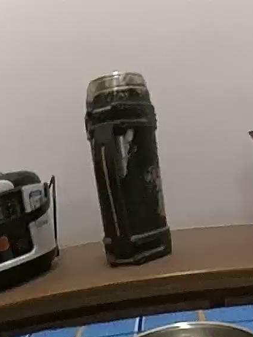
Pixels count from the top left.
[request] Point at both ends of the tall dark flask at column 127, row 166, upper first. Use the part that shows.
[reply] column 114, row 72 and column 142, row 263
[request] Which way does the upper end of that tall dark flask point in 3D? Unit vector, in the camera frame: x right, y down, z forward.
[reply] (-0.16, -0.99, 0.04)
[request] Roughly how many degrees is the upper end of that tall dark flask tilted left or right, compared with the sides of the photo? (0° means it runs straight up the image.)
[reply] 8 deg left
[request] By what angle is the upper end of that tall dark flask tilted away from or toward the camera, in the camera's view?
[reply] 3 deg away
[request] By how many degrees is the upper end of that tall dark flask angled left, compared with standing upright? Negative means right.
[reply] 1
